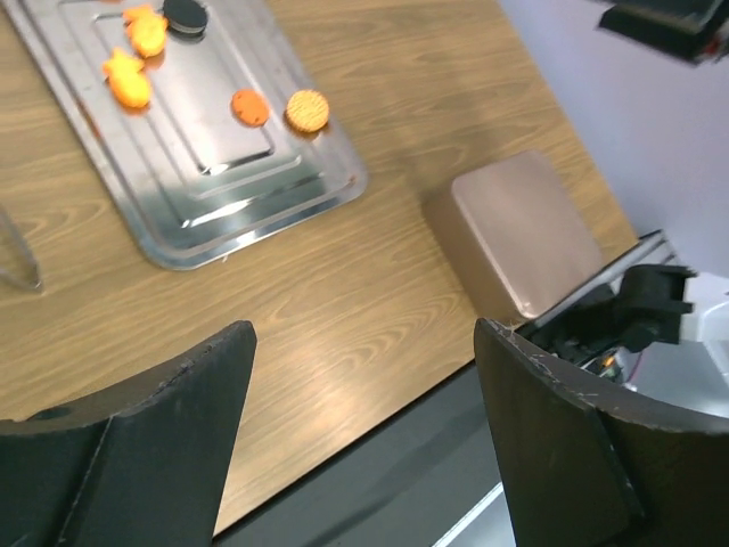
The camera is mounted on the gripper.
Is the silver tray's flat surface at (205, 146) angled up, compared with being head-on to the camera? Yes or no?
Yes.
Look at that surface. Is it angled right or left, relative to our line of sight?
Right.
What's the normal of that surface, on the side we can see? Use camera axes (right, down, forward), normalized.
[0.42, -0.31, -0.85]
